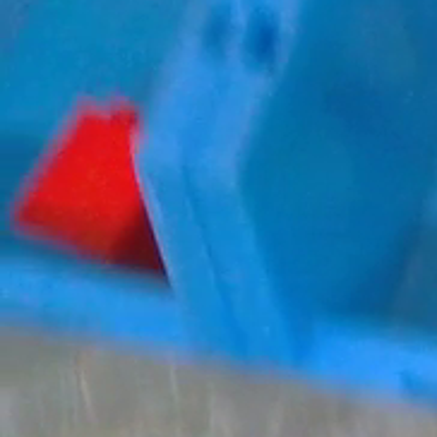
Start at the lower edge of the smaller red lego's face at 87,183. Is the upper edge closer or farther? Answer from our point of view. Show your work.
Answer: Normal (right, down, forward): (-0.43, -0.26, -0.86)
Result: Farther
